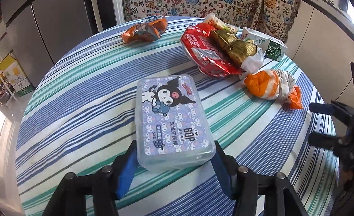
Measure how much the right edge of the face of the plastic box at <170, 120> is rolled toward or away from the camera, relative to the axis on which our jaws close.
3° away from the camera.

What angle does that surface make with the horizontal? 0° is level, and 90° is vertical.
2°.

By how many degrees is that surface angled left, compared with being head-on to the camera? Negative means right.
-3

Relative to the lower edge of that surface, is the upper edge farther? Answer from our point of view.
Yes.

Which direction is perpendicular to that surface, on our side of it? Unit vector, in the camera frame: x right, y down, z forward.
(0.08, -0.57, -0.82)

